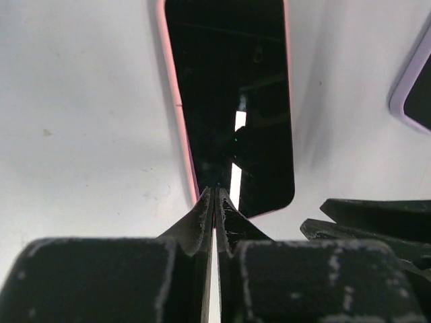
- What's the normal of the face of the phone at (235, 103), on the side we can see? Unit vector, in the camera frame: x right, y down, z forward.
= x=0.28, y=0.33, z=-0.90
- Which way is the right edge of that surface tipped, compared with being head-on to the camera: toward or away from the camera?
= away
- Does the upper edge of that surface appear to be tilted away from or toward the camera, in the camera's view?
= toward
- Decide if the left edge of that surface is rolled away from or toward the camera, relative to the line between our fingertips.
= toward
